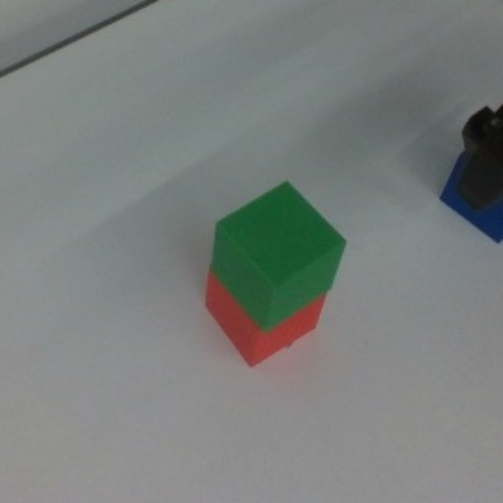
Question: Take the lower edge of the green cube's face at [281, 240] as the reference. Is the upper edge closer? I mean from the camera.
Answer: no

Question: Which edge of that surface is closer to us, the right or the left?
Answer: left

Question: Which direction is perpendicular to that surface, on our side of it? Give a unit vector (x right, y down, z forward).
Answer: (0.14, -0.46, -0.88)

